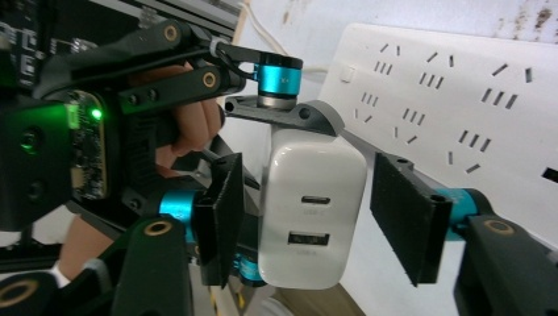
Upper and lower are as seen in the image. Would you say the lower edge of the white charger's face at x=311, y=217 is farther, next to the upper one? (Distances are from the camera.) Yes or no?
yes
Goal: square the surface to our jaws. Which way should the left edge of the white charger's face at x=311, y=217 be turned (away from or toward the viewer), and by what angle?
turn it toward the viewer by 7 deg
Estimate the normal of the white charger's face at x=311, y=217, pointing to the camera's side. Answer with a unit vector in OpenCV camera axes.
x=-0.11, y=0.25, z=-0.96
